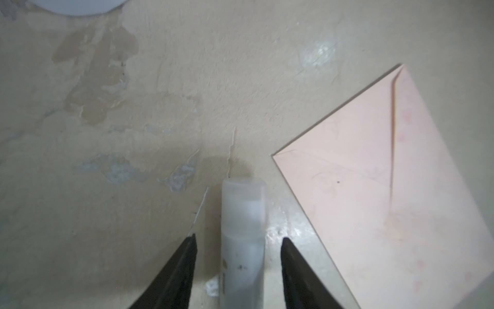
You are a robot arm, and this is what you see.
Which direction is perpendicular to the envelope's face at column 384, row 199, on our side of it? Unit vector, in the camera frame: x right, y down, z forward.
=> [0.15, 0.03, -0.99]
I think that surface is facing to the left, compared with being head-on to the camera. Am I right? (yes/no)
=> no
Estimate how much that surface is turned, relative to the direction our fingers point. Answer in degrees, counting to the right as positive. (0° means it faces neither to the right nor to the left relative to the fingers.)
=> 5
